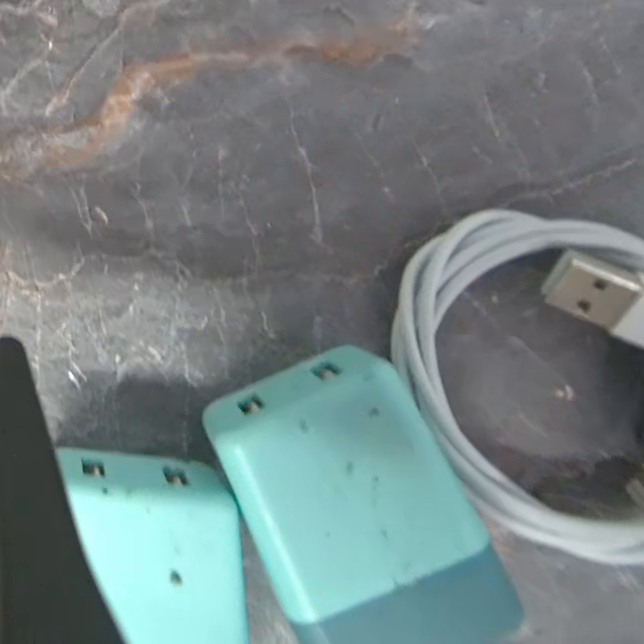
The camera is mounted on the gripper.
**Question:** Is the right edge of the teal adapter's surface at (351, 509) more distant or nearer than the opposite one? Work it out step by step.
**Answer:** Normal (right, down, forward): (0.24, 0.08, -0.97)
Result: More distant.

